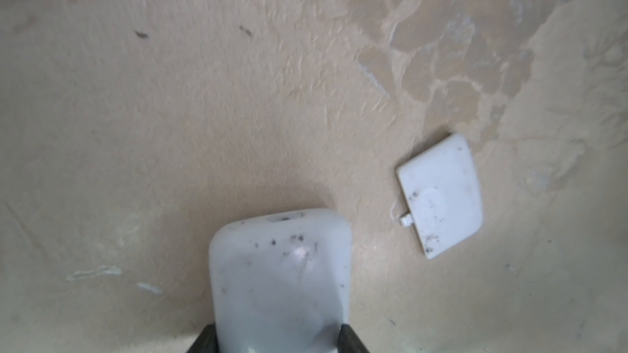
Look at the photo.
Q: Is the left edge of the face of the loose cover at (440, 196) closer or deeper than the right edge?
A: closer
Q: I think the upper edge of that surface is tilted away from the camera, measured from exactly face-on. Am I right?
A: no
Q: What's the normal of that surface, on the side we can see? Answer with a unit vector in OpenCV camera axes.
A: [0.31, 0.19, -0.93]
